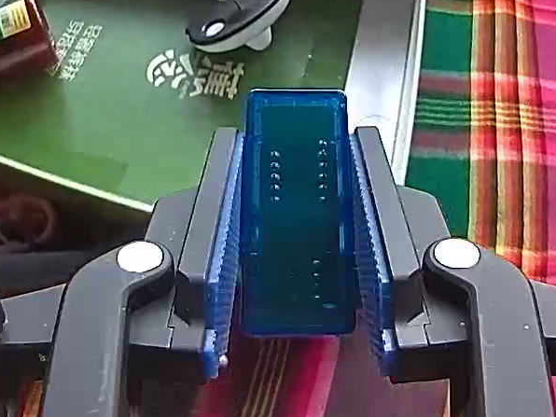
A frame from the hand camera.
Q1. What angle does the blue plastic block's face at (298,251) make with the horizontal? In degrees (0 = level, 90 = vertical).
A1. 21°

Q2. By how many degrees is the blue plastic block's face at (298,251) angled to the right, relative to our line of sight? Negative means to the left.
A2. -4

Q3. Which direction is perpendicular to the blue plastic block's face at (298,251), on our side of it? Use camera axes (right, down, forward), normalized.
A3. [-0.10, -0.06, -0.99]

